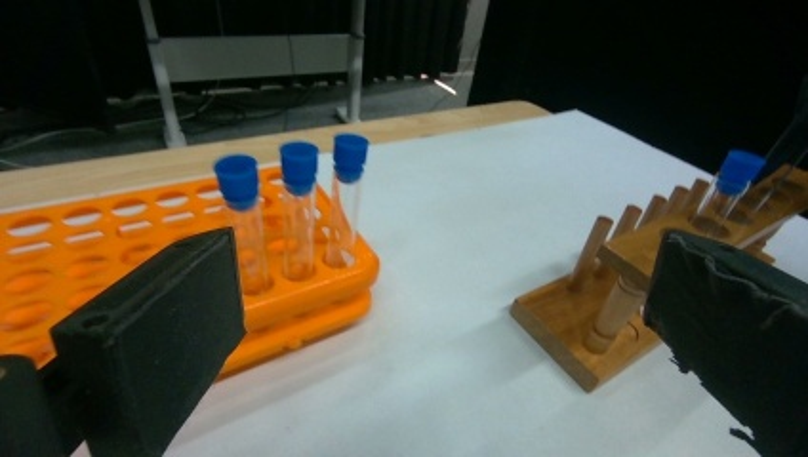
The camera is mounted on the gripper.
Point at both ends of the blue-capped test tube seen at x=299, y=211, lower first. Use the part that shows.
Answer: x=300, y=280 and x=298, y=141
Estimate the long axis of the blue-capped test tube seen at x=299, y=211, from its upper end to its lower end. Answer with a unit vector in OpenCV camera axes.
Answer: (-0.16, 0.73, 0.66)
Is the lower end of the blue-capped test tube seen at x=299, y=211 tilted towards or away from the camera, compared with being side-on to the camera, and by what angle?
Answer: 42 degrees away
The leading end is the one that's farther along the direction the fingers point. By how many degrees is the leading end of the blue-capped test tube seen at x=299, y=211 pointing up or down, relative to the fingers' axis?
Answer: 67 degrees down
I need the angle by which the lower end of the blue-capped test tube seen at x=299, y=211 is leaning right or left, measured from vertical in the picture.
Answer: 1 degree right
